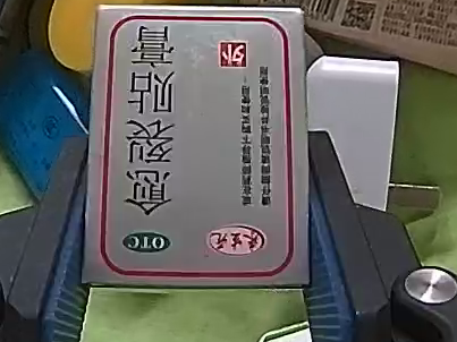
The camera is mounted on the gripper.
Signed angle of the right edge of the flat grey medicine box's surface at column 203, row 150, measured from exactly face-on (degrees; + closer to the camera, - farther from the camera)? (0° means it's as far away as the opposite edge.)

-1

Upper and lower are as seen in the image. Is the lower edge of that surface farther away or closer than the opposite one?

closer

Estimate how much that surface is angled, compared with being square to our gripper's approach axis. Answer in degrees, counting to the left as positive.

1

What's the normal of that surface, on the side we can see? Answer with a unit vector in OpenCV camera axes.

x=0.05, y=-0.23, z=-0.97

